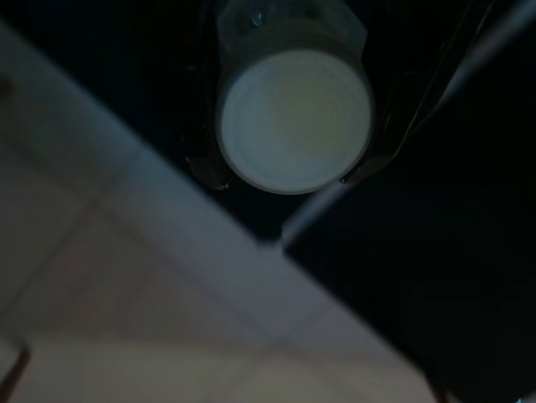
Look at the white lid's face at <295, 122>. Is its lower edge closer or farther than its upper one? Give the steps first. Normal (right, down, forward): [0.10, 0.57, -0.81]
Result: farther
